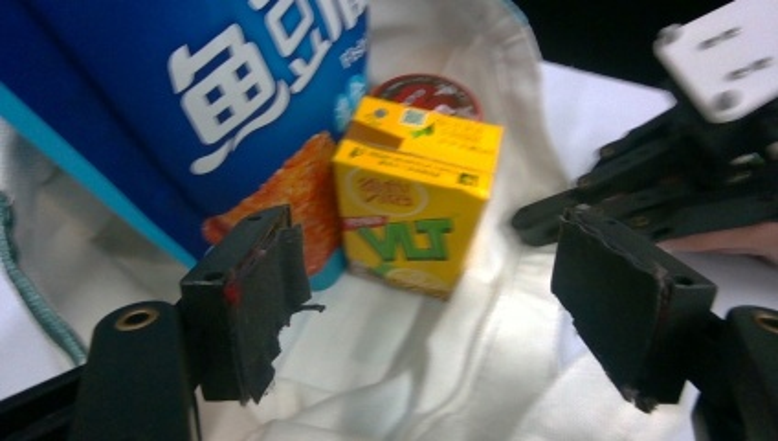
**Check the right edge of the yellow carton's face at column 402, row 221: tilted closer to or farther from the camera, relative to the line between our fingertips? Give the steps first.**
Normal (right, down, forward): [-0.28, 0.79, -0.55]
Line between the fingertips: [1.00, 0.01, 0.00]
Result: Closer

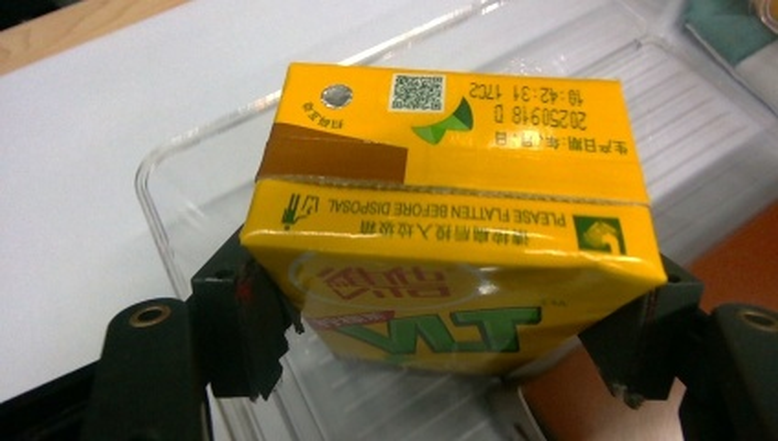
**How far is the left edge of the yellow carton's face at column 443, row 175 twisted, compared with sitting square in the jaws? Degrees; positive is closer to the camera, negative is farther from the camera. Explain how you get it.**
Normal (right, down, forward): [-0.03, -0.43, -0.90]
Line between the fingertips: [1.00, 0.01, 0.00]
Result: -2

